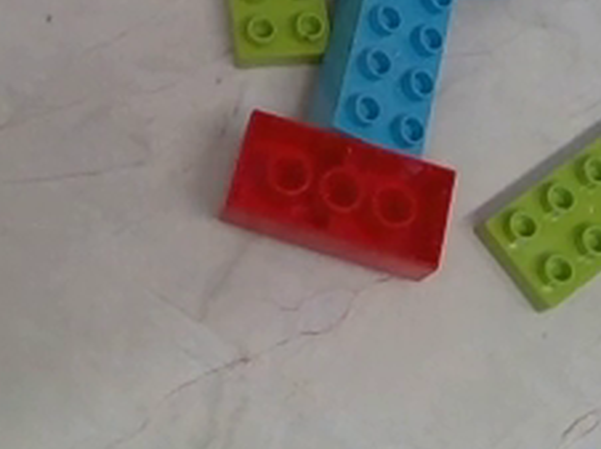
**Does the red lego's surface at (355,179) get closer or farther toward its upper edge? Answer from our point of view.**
farther

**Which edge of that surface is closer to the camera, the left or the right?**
left

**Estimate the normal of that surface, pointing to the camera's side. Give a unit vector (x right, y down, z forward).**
[0.17, -0.16, -0.97]

